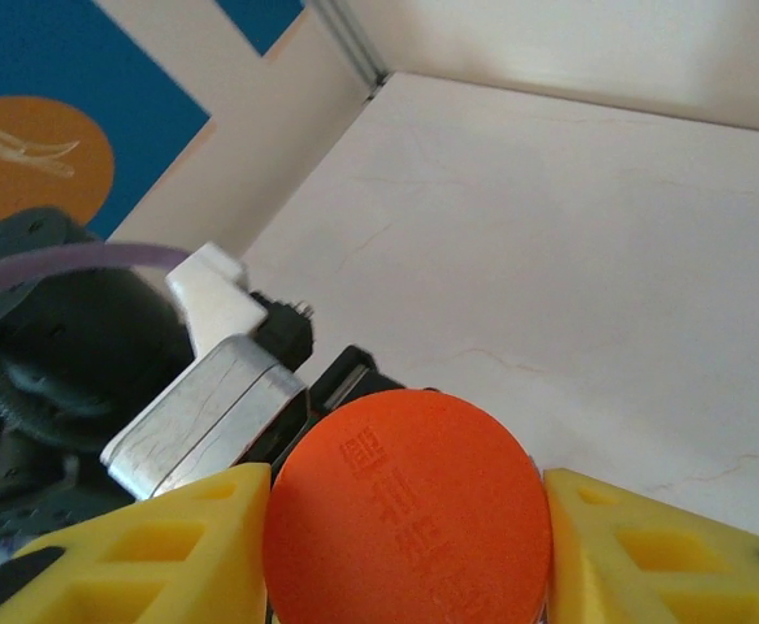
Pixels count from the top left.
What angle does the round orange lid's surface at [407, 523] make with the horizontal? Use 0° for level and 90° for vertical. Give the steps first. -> Normal (right, down, forward): [-0.07, -0.46, -0.88]
Up: [-0.50, -0.46, -0.73]
Result: 26 degrees
